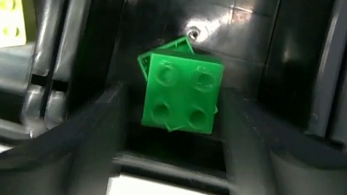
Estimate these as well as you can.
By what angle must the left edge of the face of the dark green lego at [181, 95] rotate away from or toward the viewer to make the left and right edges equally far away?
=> turn it toward the viewer by 2 deg
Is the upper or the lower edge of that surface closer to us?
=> the upper edge
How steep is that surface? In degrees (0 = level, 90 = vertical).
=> 4 deg
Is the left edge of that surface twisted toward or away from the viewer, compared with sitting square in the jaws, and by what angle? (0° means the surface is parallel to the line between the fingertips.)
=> away from the viewer by 2 deg
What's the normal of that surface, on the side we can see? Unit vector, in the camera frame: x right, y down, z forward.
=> x=-0.06, y=0.22, z=-0.97
